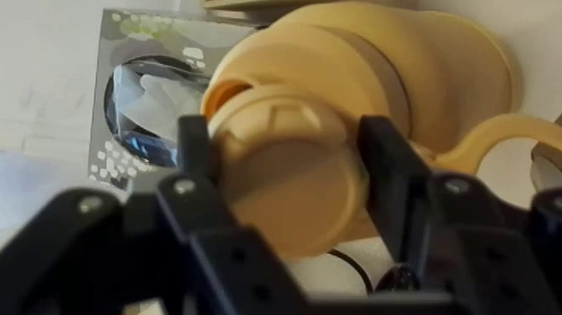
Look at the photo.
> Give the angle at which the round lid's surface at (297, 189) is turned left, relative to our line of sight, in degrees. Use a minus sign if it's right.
-7
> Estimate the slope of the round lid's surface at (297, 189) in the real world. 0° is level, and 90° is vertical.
32°
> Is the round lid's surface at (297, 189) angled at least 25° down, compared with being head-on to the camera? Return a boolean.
false
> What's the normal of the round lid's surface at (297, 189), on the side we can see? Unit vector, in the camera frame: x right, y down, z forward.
[0.09, 0.24, -0.97]
